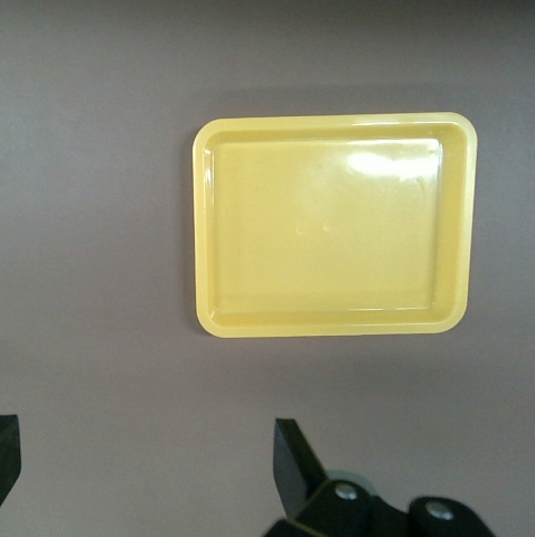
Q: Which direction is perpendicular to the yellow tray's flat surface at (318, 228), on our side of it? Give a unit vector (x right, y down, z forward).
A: (0.18, 0.13, -0.98)
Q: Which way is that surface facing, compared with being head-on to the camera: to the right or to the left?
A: right
